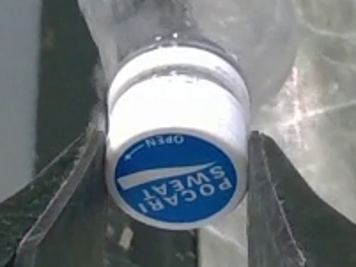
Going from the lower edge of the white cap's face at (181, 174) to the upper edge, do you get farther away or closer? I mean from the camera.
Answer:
Closer
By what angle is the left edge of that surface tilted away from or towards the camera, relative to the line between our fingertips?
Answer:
Towards by 2°
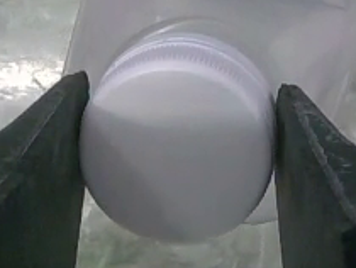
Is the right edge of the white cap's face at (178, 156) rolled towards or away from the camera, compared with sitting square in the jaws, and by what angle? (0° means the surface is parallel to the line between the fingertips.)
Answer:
Away by 1°
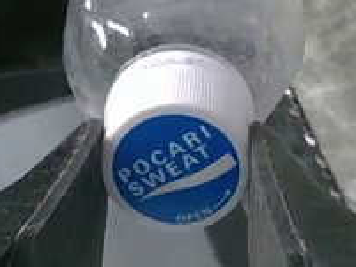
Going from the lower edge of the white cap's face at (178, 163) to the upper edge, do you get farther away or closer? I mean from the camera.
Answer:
Closer
